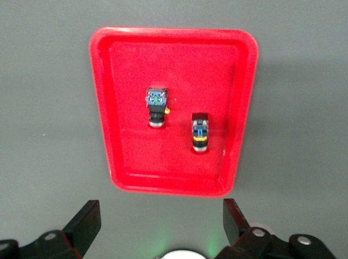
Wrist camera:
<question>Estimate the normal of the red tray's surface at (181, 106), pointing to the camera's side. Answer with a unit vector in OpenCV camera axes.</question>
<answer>x=-0.09, y=0.45, z=-0.89</answer>
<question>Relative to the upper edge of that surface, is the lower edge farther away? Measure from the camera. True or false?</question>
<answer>True.</answer>
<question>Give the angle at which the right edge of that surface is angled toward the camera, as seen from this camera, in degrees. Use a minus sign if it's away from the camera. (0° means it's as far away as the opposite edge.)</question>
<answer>4</answer>
